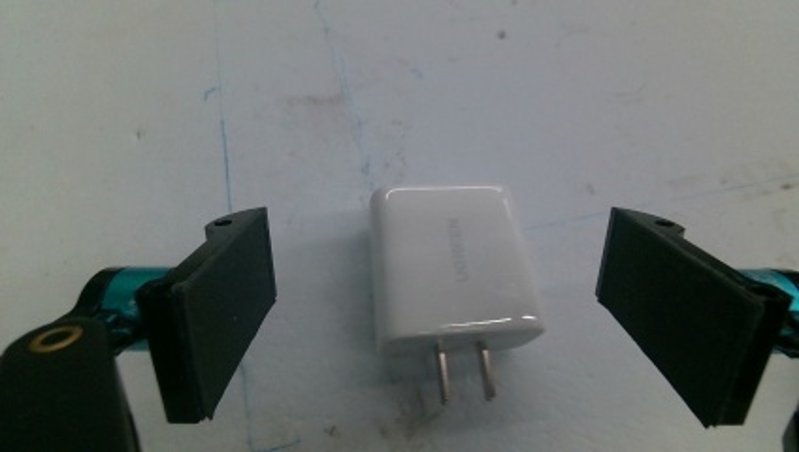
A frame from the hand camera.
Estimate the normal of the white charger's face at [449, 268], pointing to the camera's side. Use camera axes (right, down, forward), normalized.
x=0.09, y=-0.49, z=-0.87
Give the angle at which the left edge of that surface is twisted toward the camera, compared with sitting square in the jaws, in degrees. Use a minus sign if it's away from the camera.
5
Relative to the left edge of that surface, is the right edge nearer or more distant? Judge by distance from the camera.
more distant
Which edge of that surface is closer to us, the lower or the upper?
lower
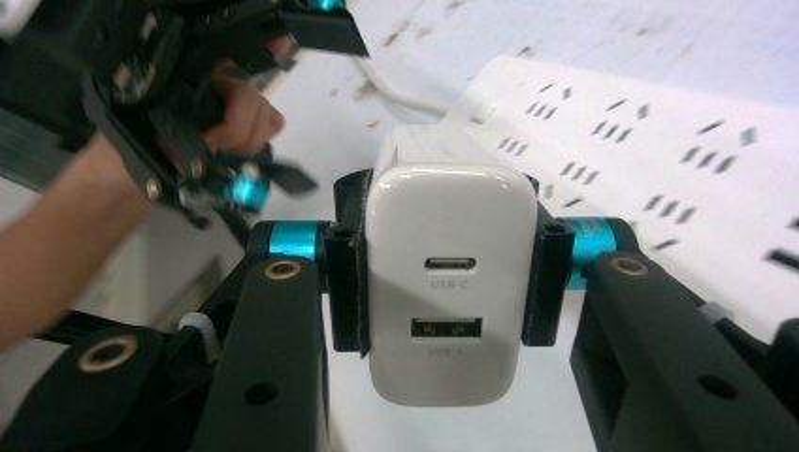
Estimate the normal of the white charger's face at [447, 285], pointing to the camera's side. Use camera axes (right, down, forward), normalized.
x=-0.03, y=0.31, z=-0.95
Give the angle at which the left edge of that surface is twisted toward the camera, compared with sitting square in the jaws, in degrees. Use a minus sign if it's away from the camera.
-2
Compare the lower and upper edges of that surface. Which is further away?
lower
